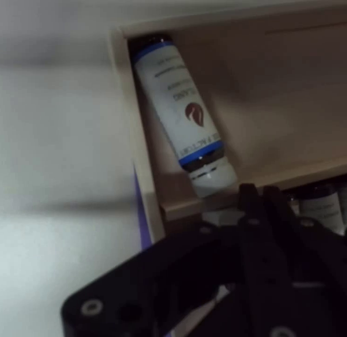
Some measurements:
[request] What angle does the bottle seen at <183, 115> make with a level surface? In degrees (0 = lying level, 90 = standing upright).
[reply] 2 degrees.
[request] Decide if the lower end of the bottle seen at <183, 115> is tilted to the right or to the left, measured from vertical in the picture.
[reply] To the right.
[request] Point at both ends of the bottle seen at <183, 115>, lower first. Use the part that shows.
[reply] <217, 191> and <146, 33>
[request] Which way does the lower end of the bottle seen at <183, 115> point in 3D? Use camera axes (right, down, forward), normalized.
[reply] (0.42, 0.91, 0.08)
